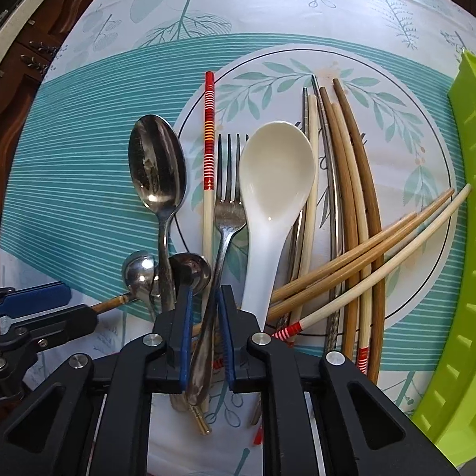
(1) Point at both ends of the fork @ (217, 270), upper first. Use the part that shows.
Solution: (236, 133) and (194, 405)
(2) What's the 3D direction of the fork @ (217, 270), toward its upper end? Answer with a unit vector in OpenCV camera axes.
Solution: [0.13, -0.97, 0.18]
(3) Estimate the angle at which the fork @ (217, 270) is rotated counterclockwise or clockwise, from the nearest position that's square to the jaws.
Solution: clockwise by 10°
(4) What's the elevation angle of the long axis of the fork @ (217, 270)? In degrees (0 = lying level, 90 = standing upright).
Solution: 10°
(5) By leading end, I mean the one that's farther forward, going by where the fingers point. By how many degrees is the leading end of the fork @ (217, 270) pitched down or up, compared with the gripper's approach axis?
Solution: up by 65°
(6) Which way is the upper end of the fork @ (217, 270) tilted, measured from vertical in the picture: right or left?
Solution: right
